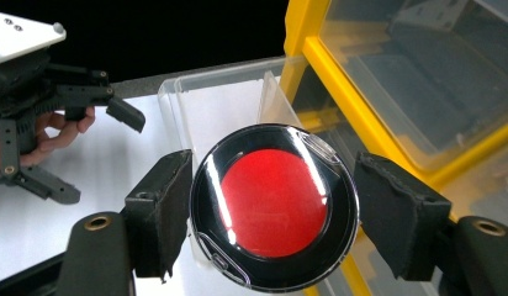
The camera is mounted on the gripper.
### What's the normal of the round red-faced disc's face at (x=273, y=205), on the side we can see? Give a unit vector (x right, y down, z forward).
x=0.02, y=-0.37, z=-0.93

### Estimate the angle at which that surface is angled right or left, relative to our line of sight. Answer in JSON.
{"direction": "right", "degrees": 5}

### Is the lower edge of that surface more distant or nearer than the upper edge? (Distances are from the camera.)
nearer

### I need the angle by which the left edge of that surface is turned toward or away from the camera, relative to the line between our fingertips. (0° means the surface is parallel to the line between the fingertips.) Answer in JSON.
{"direction": "away", "degrees": 1}

